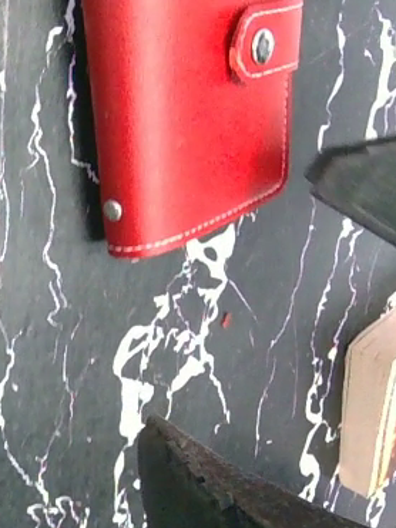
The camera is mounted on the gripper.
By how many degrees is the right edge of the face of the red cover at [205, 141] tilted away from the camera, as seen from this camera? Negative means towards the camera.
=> 51
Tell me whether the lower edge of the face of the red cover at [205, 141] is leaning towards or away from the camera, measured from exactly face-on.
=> Away from the camera.
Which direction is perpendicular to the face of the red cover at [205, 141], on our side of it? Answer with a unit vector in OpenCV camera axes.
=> x=0.77, y=0.24, z=-0.60
